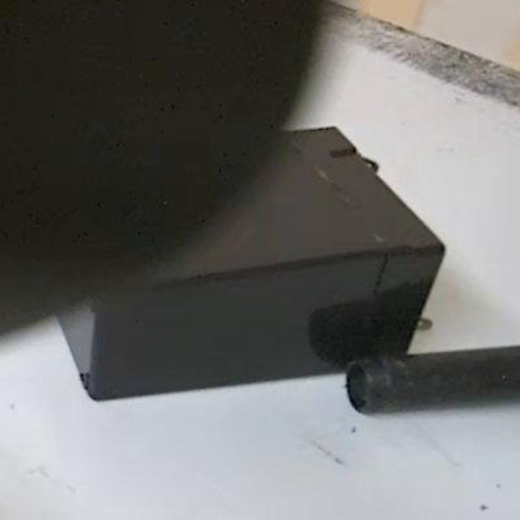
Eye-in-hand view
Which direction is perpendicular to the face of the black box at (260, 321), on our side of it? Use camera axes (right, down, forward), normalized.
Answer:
(0.40, 0.53, -0.75)
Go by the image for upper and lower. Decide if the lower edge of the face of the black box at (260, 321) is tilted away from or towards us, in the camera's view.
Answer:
Away
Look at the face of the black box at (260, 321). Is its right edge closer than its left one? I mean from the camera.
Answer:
No
